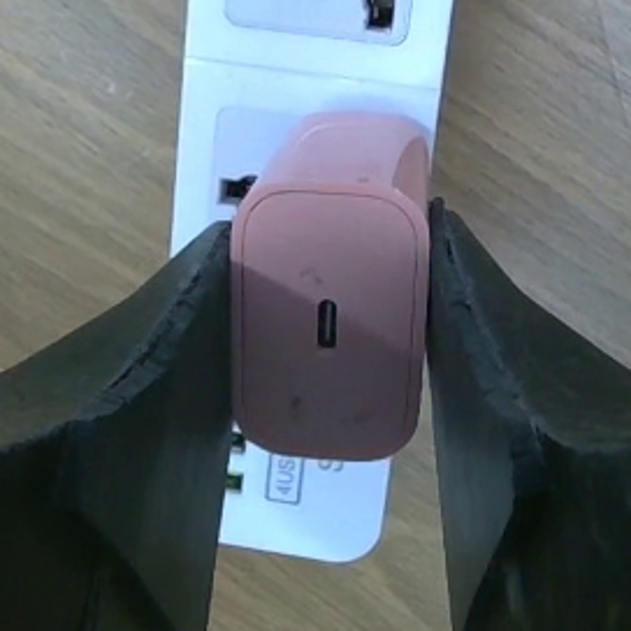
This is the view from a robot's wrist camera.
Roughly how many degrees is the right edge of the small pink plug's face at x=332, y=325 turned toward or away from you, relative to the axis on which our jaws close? Toward me by 4 deg.
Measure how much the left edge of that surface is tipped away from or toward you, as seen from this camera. Away from me by 7 deg.
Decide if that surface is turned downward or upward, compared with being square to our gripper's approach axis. Upward.
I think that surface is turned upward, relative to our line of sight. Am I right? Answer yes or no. No.
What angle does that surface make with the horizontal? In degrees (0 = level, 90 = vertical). 1 deg.
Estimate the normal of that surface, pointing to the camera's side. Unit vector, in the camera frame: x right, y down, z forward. x=-0.13, y=0.42, z=-0.90
